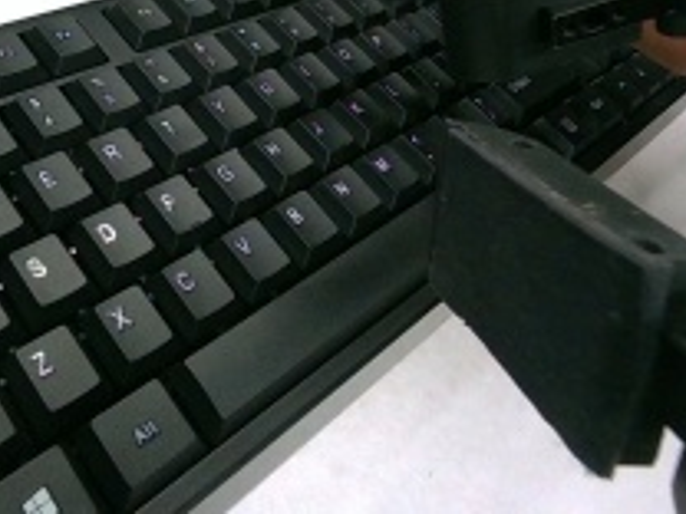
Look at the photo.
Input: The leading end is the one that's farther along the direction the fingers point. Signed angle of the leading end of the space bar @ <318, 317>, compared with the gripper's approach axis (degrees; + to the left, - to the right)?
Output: -49
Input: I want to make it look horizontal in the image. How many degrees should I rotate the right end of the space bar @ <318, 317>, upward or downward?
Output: turn it 37° down
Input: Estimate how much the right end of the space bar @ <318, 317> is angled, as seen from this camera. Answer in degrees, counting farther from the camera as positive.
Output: 40
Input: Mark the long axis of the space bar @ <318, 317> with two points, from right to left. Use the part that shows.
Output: <447, 218> and <189, 414>
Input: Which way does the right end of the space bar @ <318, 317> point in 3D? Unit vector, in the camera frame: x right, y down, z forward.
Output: x=0.60, y=-0.43, z=0.68
